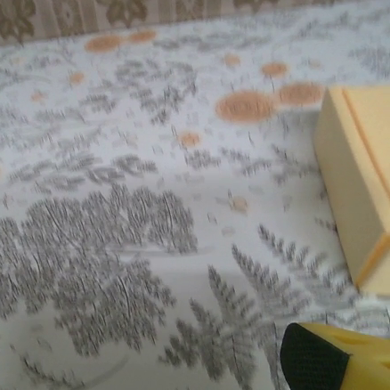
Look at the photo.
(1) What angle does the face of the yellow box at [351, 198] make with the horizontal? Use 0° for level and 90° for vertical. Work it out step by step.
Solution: Normal (right, down, forward): x=-1.00, y=0.01, z=0.03
Up: x=0.00, y=-0.67, z=-0.75
Result: 88 degrees
